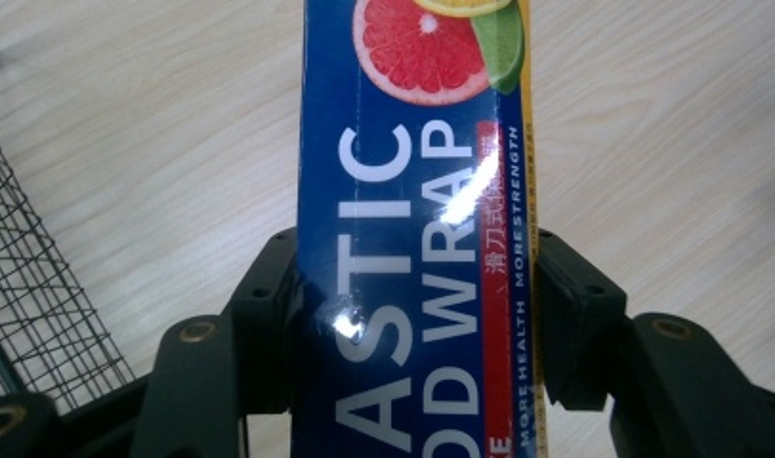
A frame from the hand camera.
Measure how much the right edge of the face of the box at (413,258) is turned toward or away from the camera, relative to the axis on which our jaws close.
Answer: Toward by 3°
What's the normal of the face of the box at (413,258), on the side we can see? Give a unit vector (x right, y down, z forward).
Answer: x=-0.01, y=-0.15, z=-0.99
